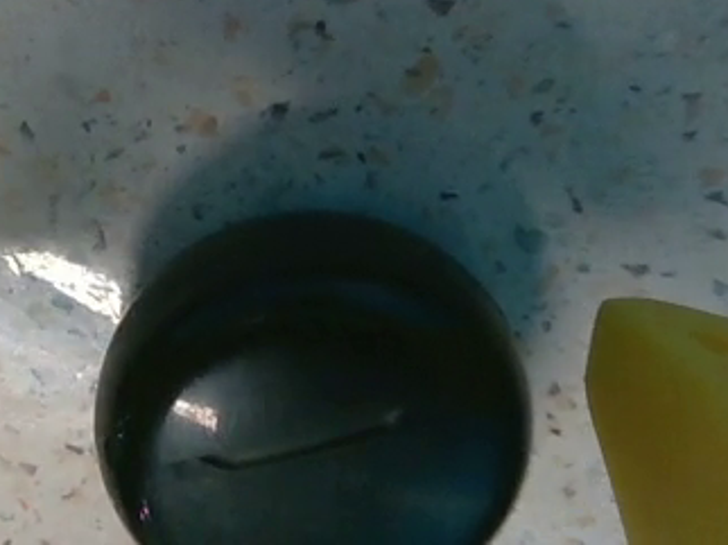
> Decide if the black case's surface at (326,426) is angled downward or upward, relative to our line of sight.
Downward
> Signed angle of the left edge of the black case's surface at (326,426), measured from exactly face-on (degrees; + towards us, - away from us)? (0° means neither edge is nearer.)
4
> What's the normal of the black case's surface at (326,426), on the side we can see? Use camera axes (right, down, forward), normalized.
x=0.10, y=0.46, z=-0.88
